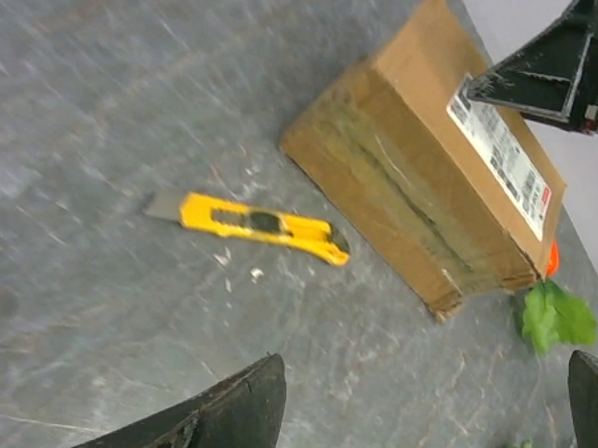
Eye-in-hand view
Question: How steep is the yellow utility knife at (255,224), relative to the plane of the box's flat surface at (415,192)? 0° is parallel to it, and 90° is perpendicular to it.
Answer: 36°.

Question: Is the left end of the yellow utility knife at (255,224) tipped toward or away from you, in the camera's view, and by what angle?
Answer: Toward me by 27°.

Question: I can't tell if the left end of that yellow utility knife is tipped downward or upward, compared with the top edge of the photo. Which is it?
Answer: Upward.

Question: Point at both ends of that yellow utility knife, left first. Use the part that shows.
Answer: (146,201) and (352,245)

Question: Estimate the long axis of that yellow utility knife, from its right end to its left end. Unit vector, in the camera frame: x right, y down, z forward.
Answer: [-0.84, -0.19, -0.51]

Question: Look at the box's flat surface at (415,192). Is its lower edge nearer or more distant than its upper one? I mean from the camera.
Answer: More distant.

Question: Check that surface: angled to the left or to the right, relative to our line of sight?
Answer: To the left.

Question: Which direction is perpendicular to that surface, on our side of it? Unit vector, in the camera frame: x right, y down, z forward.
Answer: [-0.45, 0.63, -0.64]

